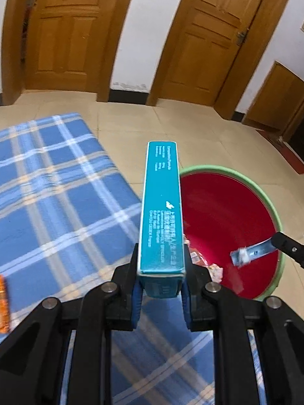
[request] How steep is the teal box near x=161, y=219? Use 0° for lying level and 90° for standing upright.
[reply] 3 deg
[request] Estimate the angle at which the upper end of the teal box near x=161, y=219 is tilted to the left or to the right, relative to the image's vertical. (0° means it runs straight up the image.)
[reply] 1 deg left
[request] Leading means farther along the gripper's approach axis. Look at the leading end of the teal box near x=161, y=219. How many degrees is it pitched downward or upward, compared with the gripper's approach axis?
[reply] 38 deg up
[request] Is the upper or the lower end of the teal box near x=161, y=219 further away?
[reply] upper
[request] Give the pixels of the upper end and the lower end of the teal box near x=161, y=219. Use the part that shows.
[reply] x=159, y=141 and x=163, y=298
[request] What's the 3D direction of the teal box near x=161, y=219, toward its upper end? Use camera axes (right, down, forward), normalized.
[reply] (0.01, -0.81, 0.59)
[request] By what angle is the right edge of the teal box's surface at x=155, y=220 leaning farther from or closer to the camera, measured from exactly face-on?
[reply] 5 deg farther
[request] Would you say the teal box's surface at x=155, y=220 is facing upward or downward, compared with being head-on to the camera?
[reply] up
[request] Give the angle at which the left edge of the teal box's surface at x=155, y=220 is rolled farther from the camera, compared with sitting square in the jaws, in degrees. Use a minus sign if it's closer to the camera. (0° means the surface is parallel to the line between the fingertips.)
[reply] -6
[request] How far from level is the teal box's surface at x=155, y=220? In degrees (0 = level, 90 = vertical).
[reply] 10 deg
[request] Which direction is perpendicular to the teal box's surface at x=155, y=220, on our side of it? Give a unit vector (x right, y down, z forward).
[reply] (0.06, -0.59, -0.80)
